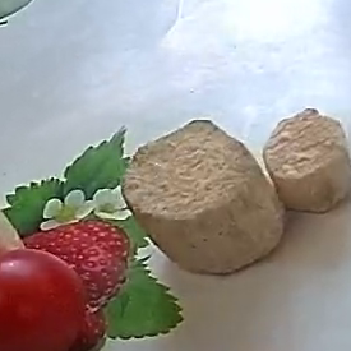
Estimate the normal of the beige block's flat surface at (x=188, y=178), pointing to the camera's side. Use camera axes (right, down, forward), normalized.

x=-0.26, y=-0.62, z=-0.74

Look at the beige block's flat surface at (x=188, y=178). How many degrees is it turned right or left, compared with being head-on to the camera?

18° left.

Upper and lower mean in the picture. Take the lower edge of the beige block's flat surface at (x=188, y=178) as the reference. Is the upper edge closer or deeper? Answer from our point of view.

Deeper.

